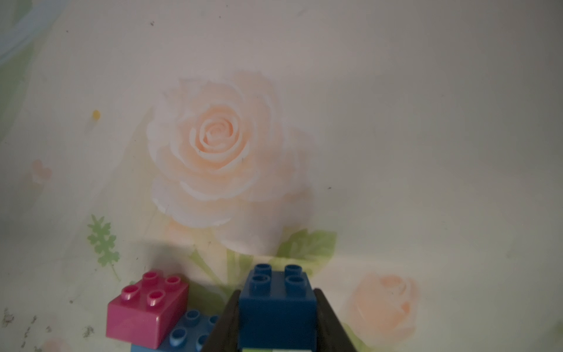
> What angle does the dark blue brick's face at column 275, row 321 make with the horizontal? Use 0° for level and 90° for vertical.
17 degrees
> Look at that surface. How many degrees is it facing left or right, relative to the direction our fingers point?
1 degree right
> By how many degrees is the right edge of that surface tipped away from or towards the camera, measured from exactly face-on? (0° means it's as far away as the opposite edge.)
0 degrees
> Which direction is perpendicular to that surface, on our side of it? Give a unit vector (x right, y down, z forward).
(0.03, -0.24, -0.97)
